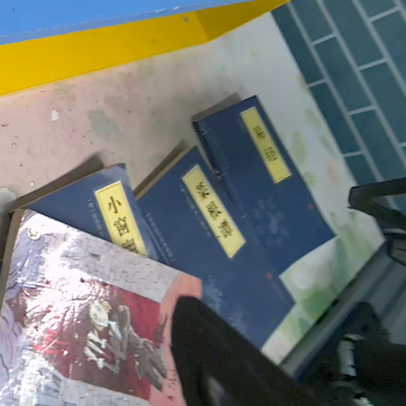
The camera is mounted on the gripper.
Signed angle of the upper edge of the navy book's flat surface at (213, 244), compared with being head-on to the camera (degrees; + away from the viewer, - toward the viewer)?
6
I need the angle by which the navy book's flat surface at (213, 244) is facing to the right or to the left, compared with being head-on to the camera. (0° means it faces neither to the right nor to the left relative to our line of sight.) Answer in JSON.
{"direction": "right", "degrees": 49}
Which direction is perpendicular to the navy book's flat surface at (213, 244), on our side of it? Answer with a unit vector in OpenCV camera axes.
x=0.75, y=-0.13, z=-0.65
